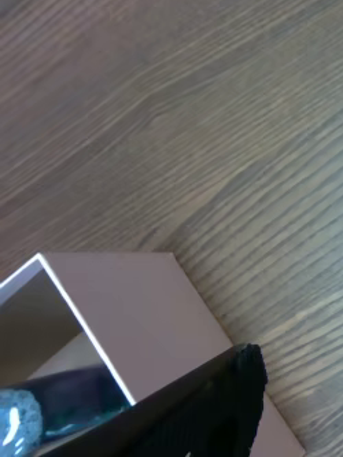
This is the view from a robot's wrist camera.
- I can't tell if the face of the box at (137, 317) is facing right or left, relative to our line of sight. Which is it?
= Right.
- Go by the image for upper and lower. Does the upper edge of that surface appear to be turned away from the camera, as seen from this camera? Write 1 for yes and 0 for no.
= 1
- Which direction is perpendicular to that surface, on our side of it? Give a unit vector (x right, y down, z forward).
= [0.67, -0.55, -0.49]
